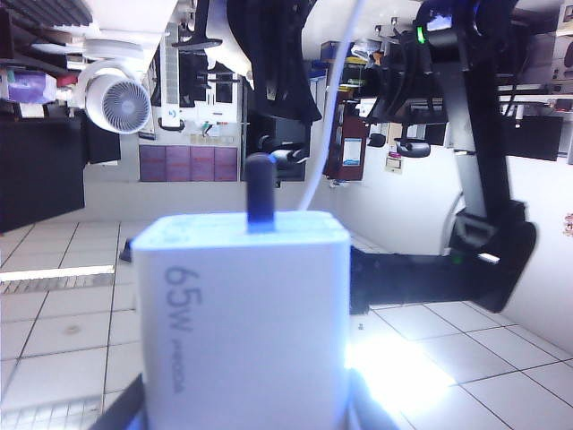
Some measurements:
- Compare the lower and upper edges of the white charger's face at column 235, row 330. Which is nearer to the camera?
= Upper.
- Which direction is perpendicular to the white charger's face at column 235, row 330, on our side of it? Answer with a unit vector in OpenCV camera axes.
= (0.12, 0.15, -0.98)
